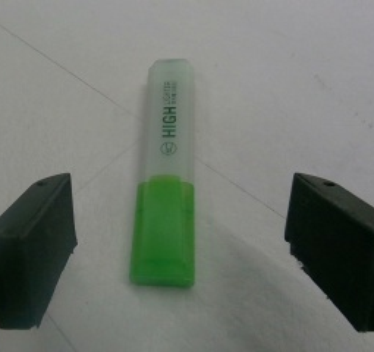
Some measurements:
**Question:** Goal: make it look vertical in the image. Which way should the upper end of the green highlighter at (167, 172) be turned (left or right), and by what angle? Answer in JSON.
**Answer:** {"turn": "left", "degrees": 3}

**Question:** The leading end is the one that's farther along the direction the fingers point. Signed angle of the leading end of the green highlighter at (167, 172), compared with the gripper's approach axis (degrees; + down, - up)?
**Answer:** -39

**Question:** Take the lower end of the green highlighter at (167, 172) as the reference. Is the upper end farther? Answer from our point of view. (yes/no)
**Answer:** yes

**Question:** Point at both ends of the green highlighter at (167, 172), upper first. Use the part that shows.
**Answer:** (173, 59) and (160, 285)

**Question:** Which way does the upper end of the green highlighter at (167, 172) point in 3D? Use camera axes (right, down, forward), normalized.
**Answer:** (0.01, -0.83, 0.55)

